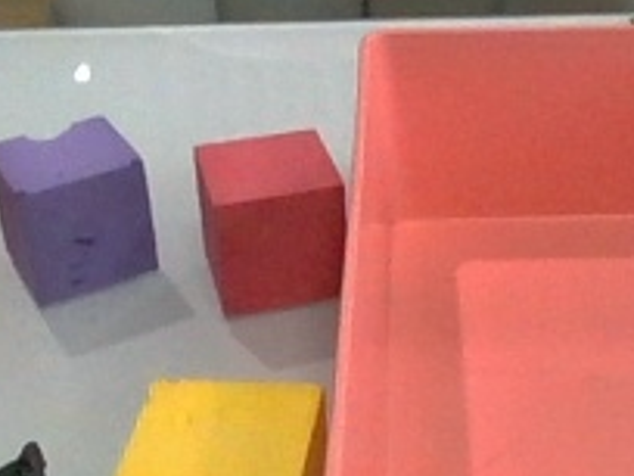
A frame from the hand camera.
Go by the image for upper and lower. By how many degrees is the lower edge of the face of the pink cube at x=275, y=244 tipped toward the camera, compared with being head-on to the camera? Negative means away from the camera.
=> -33
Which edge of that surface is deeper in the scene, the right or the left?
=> The right edge
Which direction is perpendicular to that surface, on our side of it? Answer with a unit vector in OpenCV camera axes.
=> (0.17, 0.54, -0.83)
